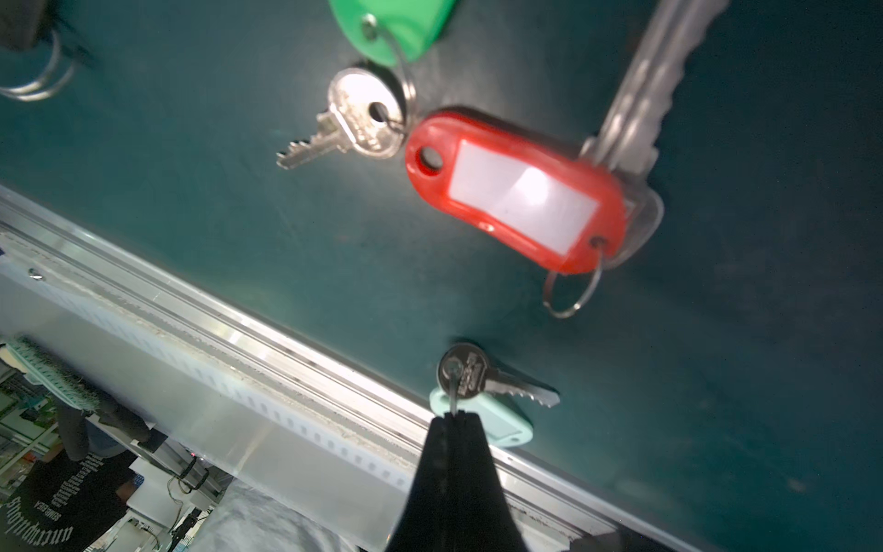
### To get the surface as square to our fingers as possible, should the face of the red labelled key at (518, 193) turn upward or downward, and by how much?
Turn it up by 7°

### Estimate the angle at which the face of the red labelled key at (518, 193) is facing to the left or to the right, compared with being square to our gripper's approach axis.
Left by 19°

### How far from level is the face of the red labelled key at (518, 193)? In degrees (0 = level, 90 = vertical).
5°

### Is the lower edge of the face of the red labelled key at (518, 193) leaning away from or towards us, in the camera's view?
Away

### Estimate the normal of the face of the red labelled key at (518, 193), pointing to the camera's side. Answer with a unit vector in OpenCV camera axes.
x=-0.32, y=0.55, z=-0.77

